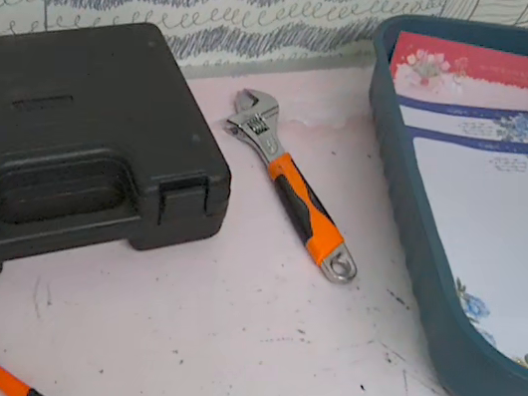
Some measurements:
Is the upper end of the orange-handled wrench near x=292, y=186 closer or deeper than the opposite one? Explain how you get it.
Ends: upper x=240, y=91; lower x=345, y=283
Axis, lower to upper (right, down, forward): x=-0.37, y=-0.70, z=0.61
Result: Deeper
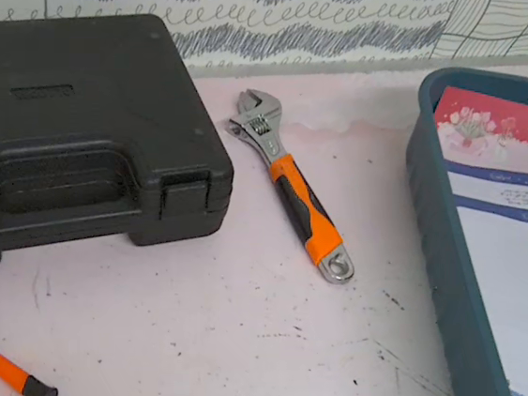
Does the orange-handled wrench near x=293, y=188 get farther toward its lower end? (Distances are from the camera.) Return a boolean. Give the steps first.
Ends: lower x=343, y=283; upper x=241, y=92
Axis, upper to lower (right, down, forward): x=0.37, y=0.69, z=-0.62
Result: False
